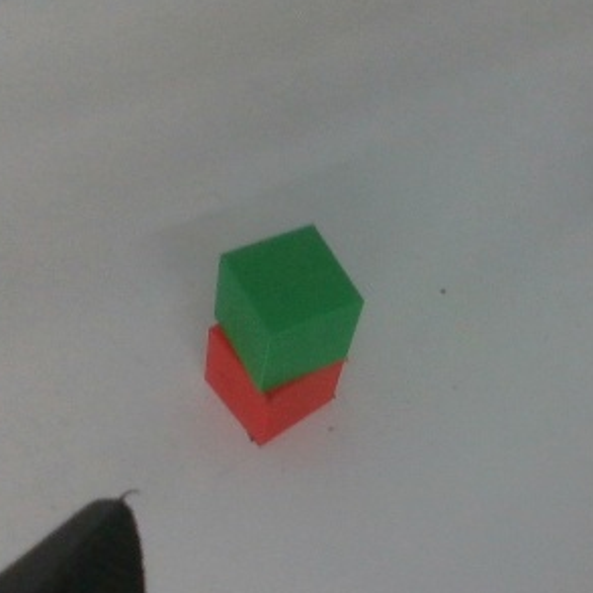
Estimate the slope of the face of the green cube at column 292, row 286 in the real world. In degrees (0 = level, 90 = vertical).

3°.

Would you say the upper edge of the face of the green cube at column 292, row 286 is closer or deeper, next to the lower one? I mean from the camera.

Deeper.

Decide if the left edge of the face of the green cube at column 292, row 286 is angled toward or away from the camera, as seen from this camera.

Toward.

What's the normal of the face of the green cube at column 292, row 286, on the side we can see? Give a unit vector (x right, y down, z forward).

[0.15, -0.55, -0.82]

